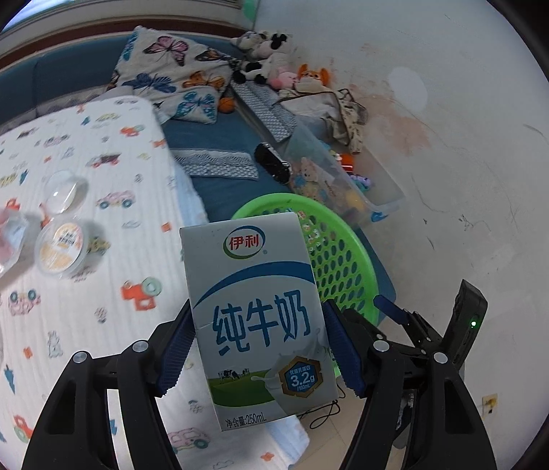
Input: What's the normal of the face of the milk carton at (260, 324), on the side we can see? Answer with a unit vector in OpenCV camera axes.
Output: [0.21, -0.34, -0.92]
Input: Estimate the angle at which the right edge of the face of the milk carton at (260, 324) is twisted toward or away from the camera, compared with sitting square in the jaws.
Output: 7° away
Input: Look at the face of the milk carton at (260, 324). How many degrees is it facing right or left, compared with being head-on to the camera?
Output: 9° right
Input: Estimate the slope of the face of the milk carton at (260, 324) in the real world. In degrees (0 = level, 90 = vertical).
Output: 19°
